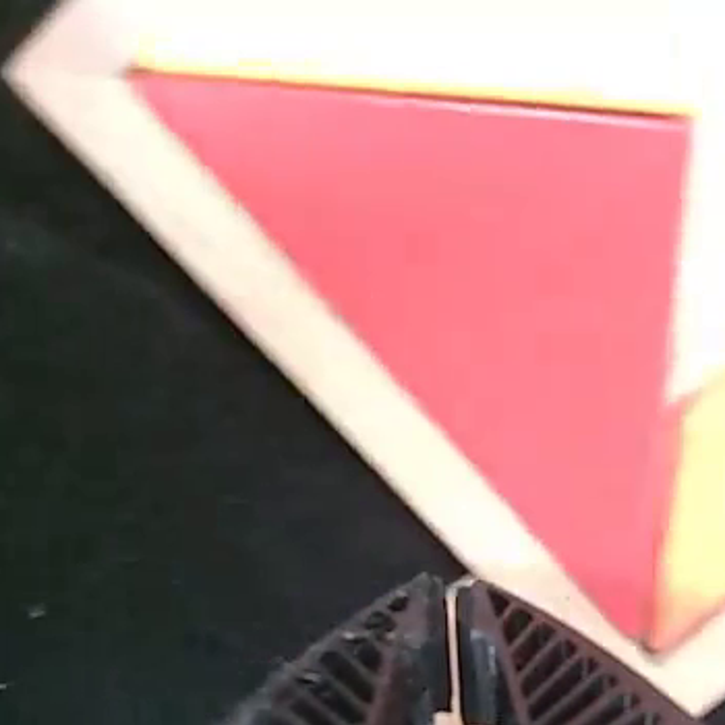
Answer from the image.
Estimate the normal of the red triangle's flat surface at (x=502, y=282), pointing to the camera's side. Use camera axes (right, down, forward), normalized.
(-0.18, 0.13, -0.97)
